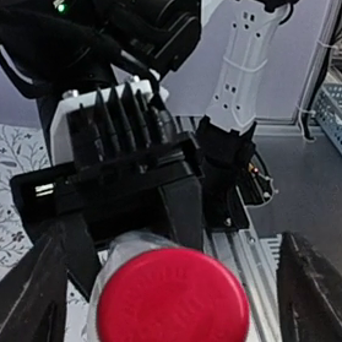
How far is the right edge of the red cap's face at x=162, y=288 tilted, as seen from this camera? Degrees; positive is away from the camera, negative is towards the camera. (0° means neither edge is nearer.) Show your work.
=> Normal (right, down, forward): (0.08, -0.17, -0.98)
Result: 4
